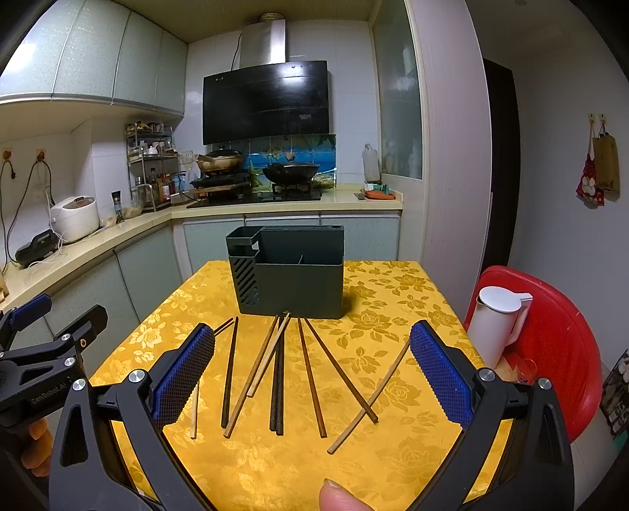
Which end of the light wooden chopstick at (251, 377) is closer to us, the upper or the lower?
the lower end

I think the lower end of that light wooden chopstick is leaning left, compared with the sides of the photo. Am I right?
yes

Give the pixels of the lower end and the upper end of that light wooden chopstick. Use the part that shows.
(225, 437) and (277, 316)

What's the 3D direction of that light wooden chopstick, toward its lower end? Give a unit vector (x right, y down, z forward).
[-0.12, 0.35, -0.93]

